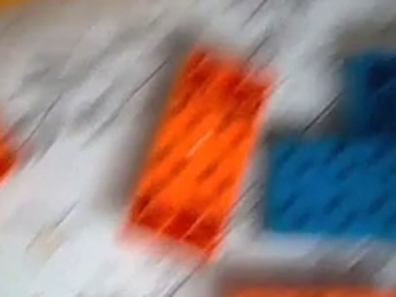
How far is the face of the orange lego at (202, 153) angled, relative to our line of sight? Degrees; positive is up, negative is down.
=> 4
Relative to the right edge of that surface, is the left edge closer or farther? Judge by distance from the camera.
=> Closer.
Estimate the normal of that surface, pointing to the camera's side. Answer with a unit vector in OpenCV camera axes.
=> (0.18, -0.08, -0.98)
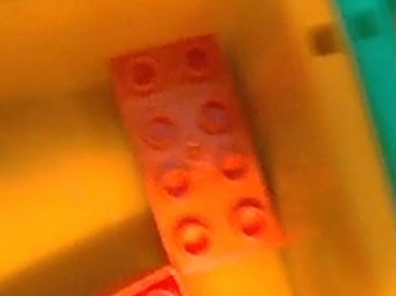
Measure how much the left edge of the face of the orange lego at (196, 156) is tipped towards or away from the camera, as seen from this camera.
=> Towards the camera by 3°.
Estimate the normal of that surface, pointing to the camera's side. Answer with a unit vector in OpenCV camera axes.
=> (0.06, -0.12, -0.99)
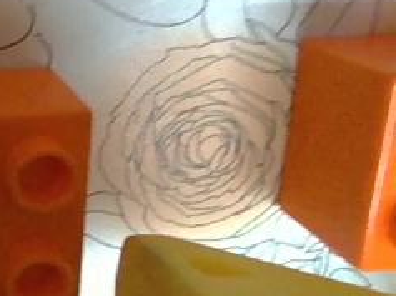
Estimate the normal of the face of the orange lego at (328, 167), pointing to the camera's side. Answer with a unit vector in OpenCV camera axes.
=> (-0.87, 0.10, -0.49)
